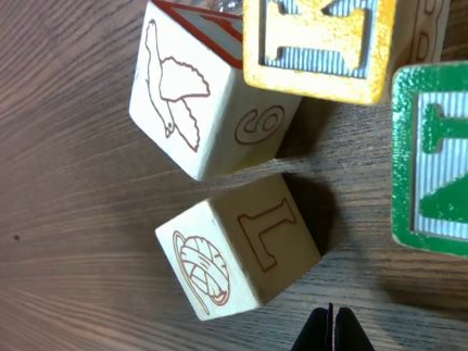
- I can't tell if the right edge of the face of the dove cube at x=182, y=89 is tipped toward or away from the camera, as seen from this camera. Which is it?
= Toward.
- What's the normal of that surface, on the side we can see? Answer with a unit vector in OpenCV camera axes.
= x=-0.71, y=0.24, z=-0.67
